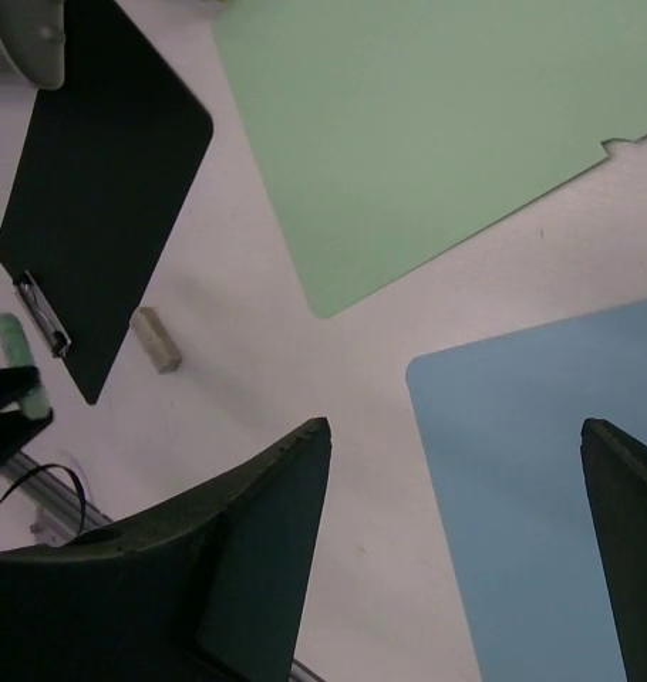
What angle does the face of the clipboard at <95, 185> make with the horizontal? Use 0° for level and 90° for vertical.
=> 0 deg
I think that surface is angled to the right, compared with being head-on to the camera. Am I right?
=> no
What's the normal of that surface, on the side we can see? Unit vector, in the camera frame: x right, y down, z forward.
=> (-0.70, 0.12, -0.70)
